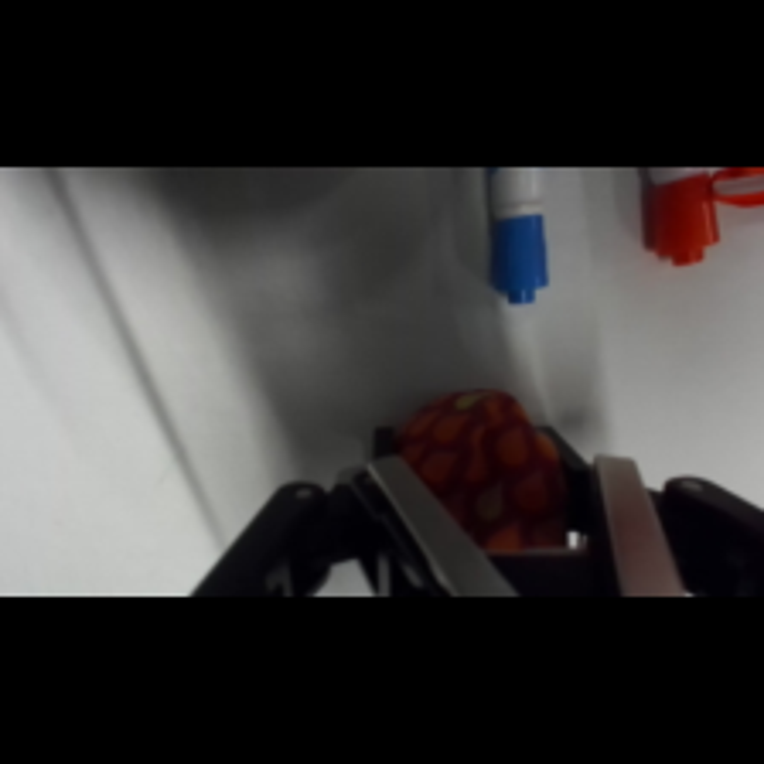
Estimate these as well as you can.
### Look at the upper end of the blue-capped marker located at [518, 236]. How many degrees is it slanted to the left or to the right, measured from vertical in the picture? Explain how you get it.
Ends: upper [512, 163]; lower [523, 303]
Result: 5 degrees left.

